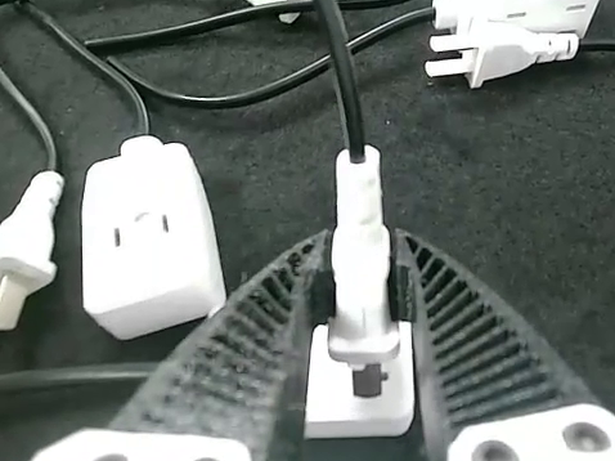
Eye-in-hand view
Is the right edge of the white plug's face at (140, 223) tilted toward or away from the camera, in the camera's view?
Toward.
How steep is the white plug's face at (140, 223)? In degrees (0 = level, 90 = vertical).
4 degrees.
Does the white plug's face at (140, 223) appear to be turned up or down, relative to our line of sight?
Up.
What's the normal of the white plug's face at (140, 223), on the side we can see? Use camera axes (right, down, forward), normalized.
[-0.15, -0.54, -0.83]
